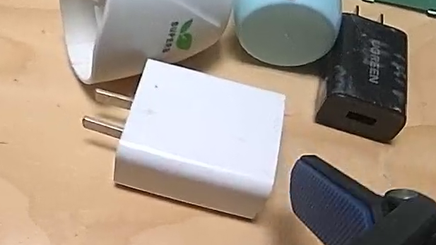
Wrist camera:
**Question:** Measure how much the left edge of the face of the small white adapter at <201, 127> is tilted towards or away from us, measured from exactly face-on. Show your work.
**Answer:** Normal (right, down, forward): (0.19, -0.46, -0.87)
Result: 11° towards

